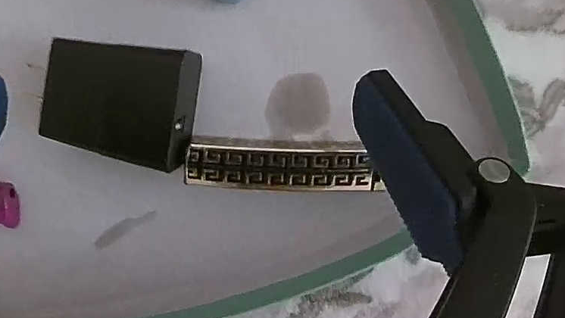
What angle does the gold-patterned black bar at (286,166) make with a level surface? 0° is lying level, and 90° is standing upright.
3°
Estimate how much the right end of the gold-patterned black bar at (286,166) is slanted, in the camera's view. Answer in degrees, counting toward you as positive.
-6
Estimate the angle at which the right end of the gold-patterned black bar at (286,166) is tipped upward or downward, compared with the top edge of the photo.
2° down
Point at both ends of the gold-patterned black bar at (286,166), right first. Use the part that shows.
(386,166) and (185,159)
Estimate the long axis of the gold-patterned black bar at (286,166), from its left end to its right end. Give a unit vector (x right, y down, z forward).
[0.99, 0.06, 0.08]
